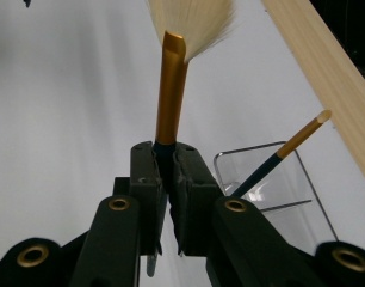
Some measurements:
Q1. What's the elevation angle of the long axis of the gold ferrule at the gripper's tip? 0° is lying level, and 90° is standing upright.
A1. 64 degrees

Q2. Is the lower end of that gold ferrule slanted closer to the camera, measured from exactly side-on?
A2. no

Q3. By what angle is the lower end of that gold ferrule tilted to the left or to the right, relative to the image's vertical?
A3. to the left by 7 degrees

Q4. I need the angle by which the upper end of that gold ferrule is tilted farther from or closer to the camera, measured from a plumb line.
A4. farther from the camera by 26 degrees

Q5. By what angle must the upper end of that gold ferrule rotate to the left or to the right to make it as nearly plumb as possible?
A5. turn it to the right by 6 degrees

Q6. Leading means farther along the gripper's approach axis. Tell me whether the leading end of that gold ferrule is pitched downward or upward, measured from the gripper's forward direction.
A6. downward

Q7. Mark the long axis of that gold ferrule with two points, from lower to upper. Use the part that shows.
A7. (165, 144) and (179, 32)

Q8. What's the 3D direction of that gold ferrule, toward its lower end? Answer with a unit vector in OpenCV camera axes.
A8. (-0.13, 0.77, 0.63)

